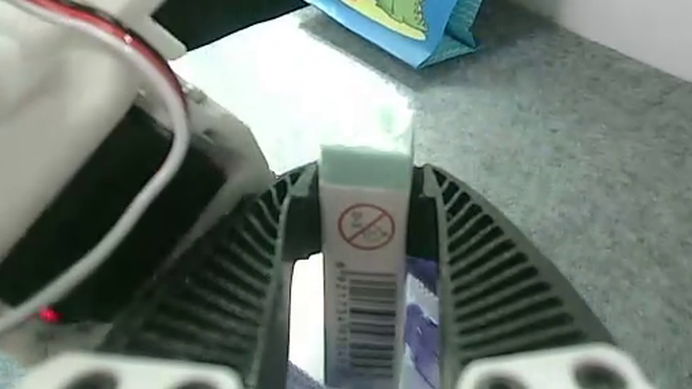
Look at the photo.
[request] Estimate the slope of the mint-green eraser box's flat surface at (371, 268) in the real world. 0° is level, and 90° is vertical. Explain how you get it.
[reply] Normal (right, down, forward): [-0.20, 0.59, -0.78]
Up: [-0.14, -0.70, -0.70]
Result: 81 degrees
